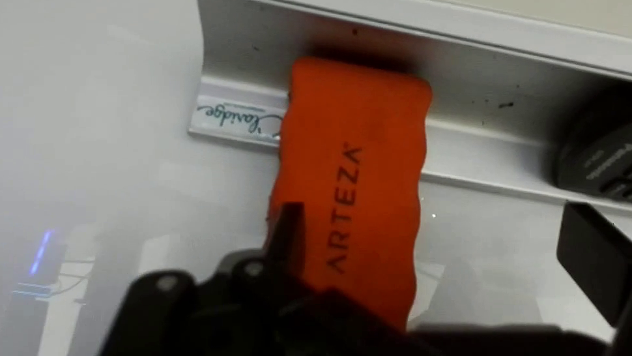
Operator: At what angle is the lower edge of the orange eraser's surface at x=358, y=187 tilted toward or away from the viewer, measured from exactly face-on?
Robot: 13 deg toward
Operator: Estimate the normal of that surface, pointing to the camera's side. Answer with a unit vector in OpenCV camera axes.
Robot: (0.06, -0.24, -0.97)
